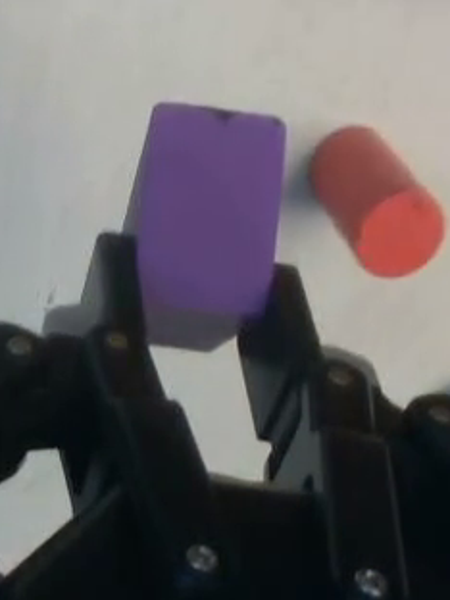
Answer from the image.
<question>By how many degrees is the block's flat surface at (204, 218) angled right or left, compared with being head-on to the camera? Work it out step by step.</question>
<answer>Normal (right, down, forward): [0.16, -0.37, -0.92]
Result: right by 9°</answer>
